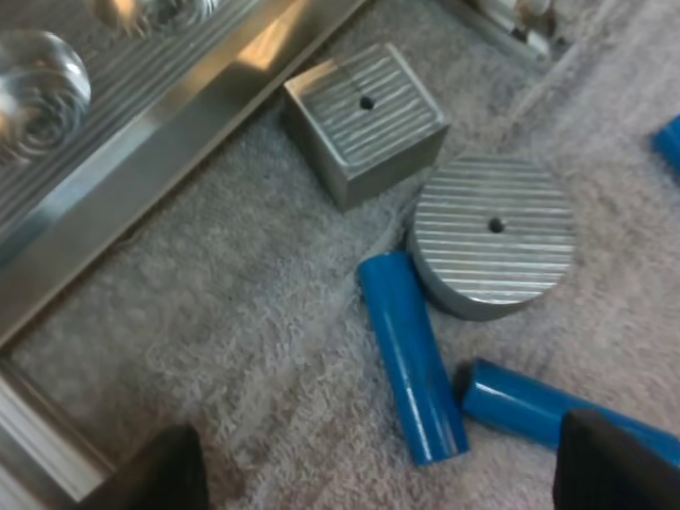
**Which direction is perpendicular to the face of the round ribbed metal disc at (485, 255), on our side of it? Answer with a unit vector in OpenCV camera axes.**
[0.00, -0.31, -0.95]

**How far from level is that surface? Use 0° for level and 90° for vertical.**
1°

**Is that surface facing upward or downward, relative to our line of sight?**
up

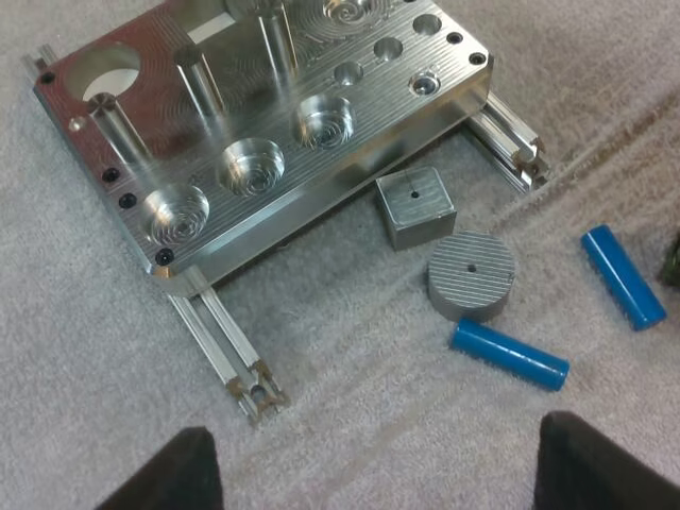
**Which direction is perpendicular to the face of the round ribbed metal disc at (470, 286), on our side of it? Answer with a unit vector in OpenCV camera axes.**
[-0.11, -0.43, -0.90]

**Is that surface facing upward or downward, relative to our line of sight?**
up

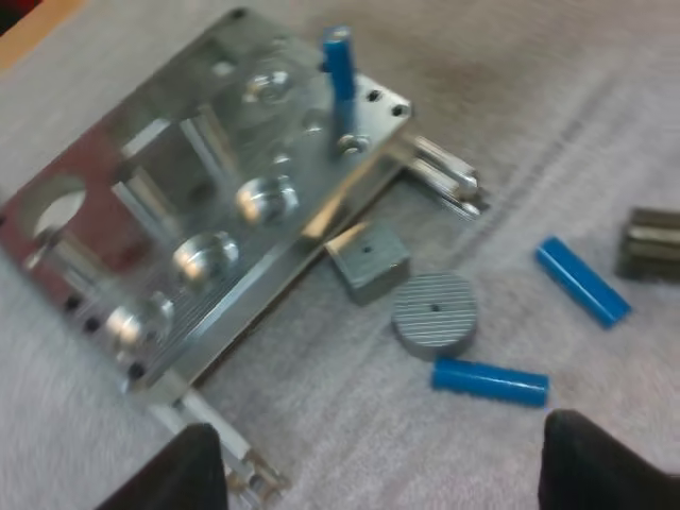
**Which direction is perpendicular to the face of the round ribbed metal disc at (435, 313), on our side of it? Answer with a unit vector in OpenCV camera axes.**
[-0.21, -0.46, -0.86]

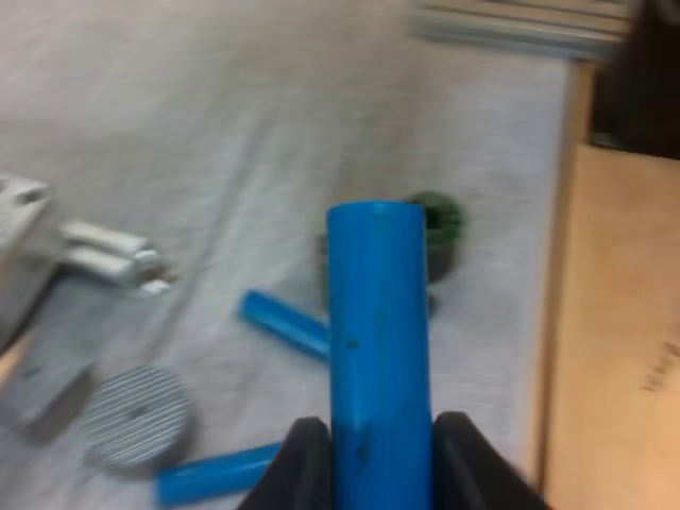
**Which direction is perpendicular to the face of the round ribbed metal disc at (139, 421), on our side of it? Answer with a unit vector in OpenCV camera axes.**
[-0.02, -0.54, -0.84]

